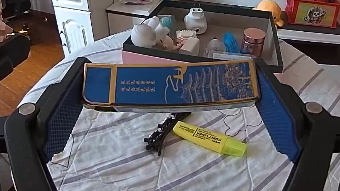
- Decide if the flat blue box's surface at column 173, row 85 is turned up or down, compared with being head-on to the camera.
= up
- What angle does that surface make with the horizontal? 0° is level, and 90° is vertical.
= 31 deg
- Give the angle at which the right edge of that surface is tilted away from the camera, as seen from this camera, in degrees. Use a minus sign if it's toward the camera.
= 0
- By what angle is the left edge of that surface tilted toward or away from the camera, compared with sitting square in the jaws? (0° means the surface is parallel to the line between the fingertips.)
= 1 deg away from the camera
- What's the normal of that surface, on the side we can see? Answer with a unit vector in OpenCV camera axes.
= [0.00, -0.27, -0.96]
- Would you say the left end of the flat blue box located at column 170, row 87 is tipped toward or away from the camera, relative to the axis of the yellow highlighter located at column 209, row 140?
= toward the camera
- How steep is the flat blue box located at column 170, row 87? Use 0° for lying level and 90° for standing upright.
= 1 deg
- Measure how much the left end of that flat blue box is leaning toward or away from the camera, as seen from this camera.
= 0 deg
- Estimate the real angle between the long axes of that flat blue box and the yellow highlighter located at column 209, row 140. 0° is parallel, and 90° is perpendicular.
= 33 deg
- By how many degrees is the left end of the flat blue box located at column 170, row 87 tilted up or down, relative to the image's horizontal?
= 2 deg down
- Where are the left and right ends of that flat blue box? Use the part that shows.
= column 81, row 85 and column 258, row 80
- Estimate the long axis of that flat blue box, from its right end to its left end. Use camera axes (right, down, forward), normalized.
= [-1.00, 0.03, -0.01]
